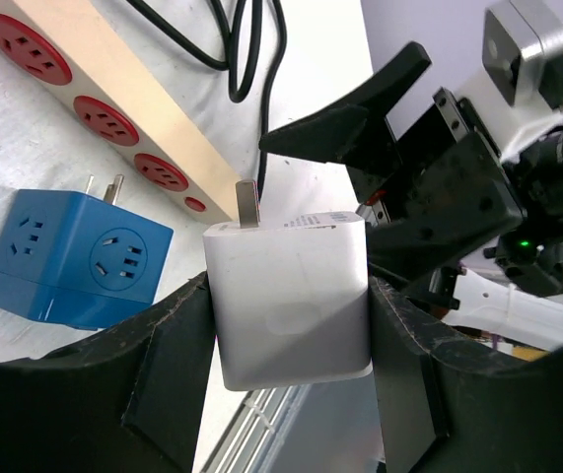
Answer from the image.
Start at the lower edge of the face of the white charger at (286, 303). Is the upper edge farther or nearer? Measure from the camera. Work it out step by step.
Normal (right, down, forward): [0.02, 0.14, -0.99]
Result: Nearer.
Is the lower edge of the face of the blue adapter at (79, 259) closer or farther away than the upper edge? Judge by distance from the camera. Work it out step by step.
Normal (right, down, forward): [0.82, 0.09, -0.56]
Result: Farther away.
